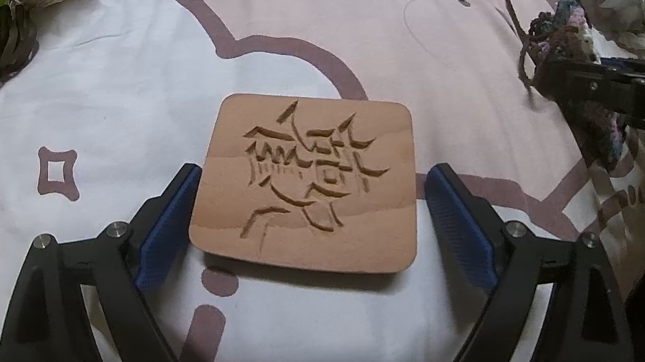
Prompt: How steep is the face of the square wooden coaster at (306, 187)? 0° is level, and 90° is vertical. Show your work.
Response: Normal (right, down, forward): [0.00, -0.28, -0.96]
Up: [0.04, -0.32, -0.95]
Result: 3 degrees

